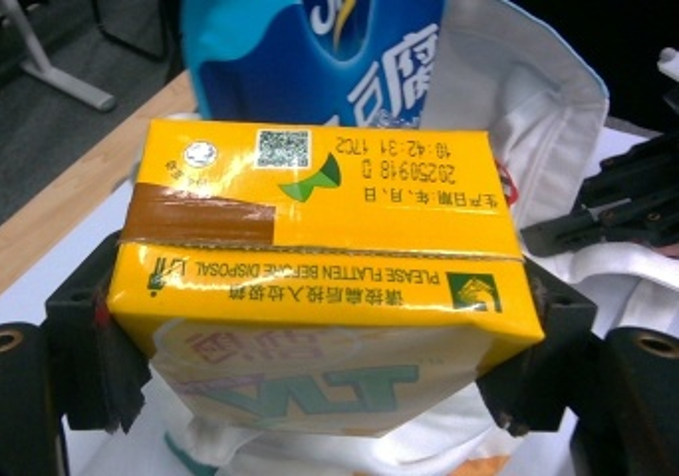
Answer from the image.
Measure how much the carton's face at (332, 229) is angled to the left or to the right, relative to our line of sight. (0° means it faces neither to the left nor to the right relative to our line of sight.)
Right by 8 degrees
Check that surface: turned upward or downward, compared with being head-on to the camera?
Up
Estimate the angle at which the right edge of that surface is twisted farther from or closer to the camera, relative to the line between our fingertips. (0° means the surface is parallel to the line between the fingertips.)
Closer by 1 degree
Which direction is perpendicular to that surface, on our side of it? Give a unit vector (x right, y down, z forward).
[0.14, -0.46, -0.88]
